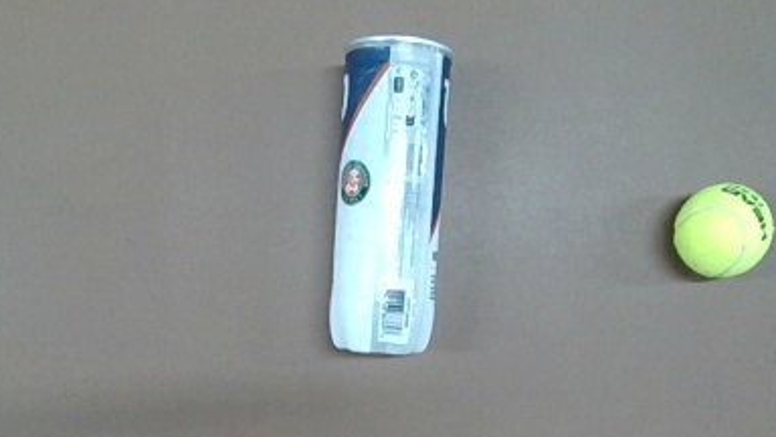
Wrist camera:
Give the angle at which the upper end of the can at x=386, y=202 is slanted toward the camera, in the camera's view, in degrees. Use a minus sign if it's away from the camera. -3
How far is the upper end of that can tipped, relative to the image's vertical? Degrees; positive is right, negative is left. 2
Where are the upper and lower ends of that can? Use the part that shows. x=393, y=37 and x=380, y=354
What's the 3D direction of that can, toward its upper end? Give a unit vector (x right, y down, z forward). [0.04, -1.00, 0.03]
